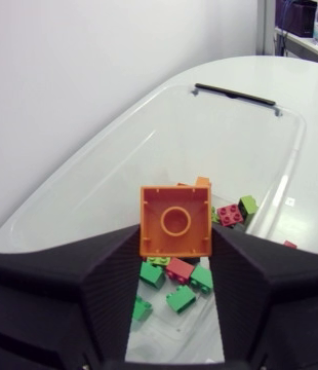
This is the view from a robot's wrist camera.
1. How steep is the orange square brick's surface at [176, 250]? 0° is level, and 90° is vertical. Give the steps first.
Normal (right, down, forward): (-0.07, -0.29, -0.95)
Up: (-0.17, -0.63, -0.75)
Result: 23 degrees
